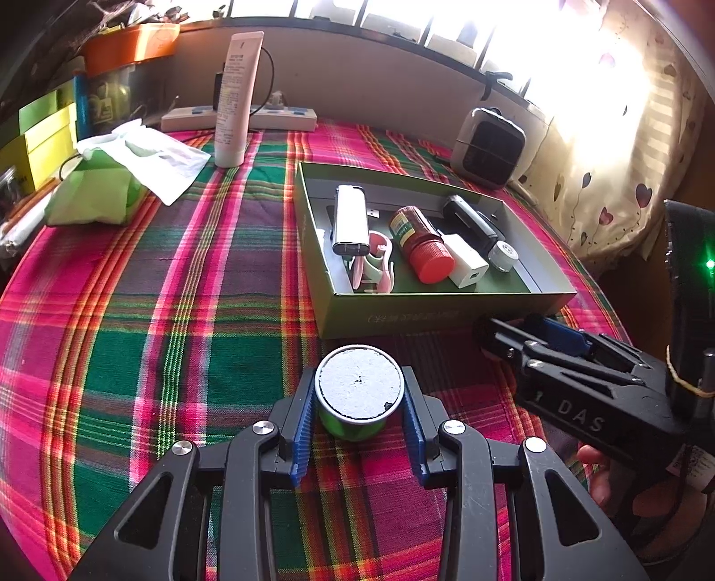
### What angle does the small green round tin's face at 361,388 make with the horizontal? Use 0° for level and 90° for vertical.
11 deg

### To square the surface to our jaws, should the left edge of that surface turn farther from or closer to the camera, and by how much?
turn it farther from the camera by 4 deg

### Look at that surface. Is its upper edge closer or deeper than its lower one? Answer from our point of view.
deeper

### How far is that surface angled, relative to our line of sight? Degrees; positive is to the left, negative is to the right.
-6

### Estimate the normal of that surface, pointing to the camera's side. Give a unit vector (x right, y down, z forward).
x=0.08, y=-0.69, z=-0.71

